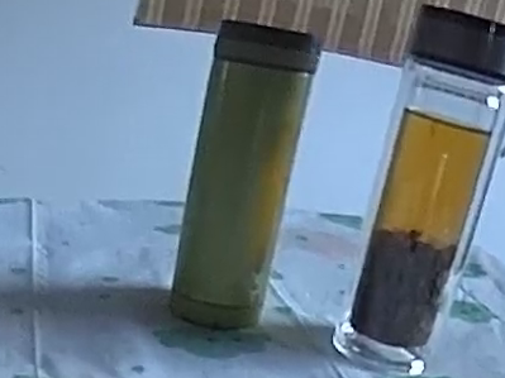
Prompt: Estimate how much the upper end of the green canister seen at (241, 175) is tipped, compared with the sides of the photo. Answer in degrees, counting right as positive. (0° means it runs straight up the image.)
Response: 12

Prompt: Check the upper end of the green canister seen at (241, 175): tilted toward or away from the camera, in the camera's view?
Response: Toward

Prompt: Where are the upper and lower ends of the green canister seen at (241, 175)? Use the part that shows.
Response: (275, 26) and (211, 327)

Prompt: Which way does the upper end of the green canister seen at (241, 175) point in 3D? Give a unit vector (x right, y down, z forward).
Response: [0.19, -0.96, -0.20]

